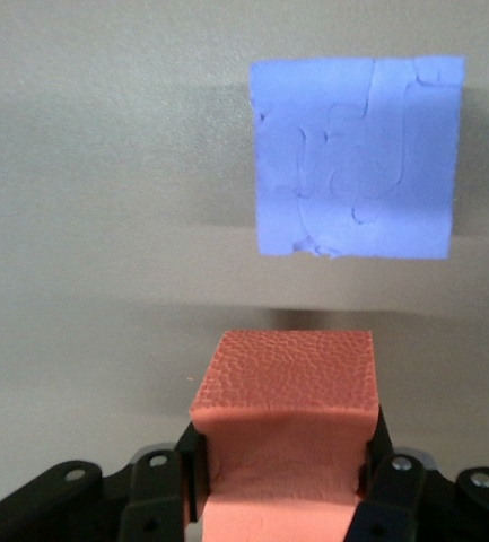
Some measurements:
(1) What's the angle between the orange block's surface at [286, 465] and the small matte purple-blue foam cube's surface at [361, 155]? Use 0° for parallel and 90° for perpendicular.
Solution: 1 degree
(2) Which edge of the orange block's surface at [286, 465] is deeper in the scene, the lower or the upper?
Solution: the lower edge
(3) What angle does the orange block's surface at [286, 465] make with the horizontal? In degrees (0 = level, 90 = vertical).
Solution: 5 degrees
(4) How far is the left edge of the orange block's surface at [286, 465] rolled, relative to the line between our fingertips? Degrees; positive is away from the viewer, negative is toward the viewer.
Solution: 0
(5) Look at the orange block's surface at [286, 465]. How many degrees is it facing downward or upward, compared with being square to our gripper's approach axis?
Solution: 11 degrees downward
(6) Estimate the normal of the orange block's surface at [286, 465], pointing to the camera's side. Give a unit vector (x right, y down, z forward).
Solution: [-0.17, 0.26, -0.95]
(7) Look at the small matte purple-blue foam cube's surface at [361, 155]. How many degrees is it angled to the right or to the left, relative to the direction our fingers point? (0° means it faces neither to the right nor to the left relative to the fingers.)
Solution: 1 degree to the left
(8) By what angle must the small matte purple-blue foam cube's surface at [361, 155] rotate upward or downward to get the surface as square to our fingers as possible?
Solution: turn it 10 degrees upward
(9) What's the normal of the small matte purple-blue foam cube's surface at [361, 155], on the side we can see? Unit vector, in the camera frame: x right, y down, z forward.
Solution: [-0.18, 0.25, -0.95]
